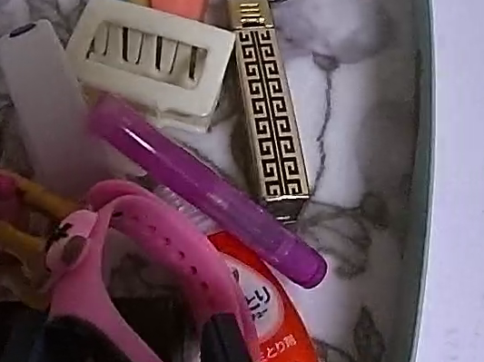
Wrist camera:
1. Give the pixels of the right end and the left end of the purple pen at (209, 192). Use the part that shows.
(322, 279) and (94, 105)
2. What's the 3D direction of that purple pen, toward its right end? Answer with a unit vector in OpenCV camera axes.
x=0.76, y=0.59, z=0.27
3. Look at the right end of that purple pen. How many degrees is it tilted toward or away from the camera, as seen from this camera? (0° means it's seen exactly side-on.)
Away by 14 degrees.
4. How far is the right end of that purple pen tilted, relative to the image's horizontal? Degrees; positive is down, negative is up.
37
